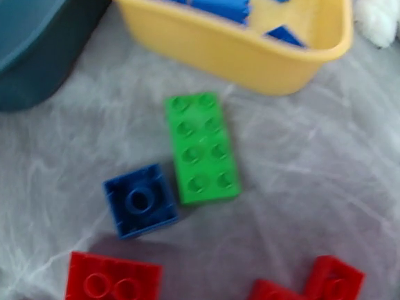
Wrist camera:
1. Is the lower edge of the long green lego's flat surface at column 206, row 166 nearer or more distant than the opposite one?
Nearer.
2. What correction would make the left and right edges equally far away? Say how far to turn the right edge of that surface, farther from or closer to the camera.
Turn it 4° closer to the camera.
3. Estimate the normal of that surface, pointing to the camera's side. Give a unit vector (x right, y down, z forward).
x=0.04, y=-0.35, z=-0.93
